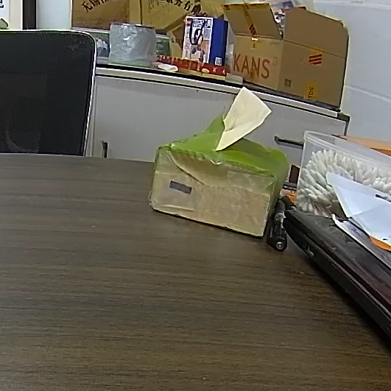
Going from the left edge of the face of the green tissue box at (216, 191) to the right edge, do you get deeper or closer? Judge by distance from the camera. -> Closer.
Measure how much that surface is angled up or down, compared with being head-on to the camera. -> 5° down.
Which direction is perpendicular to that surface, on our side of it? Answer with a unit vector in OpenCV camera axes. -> (-0.19, 0.10, -0.98)
